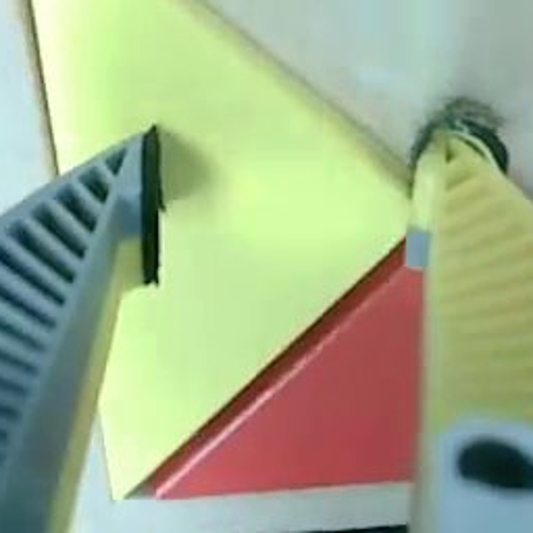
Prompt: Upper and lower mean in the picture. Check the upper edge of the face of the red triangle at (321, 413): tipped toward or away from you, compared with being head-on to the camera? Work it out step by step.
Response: Normal (right, down, forward): x=0.06, y=0.62, z=-0.79
Result: toward me

